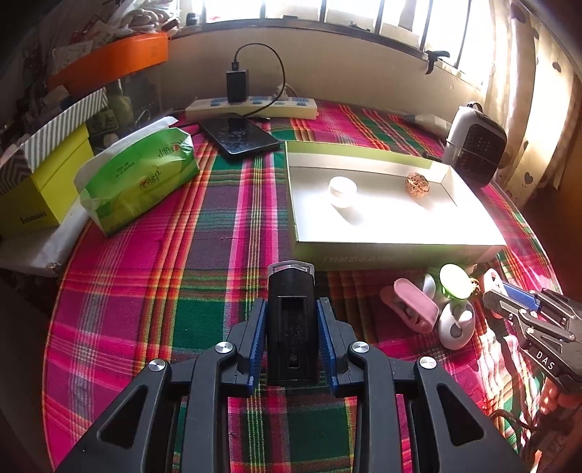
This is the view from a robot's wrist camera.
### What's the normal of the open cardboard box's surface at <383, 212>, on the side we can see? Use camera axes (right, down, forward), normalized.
x=0.08, y=-0.63, z=-0.78

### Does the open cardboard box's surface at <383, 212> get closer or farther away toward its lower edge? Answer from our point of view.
closer

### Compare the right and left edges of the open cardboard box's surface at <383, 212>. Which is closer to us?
the left edge

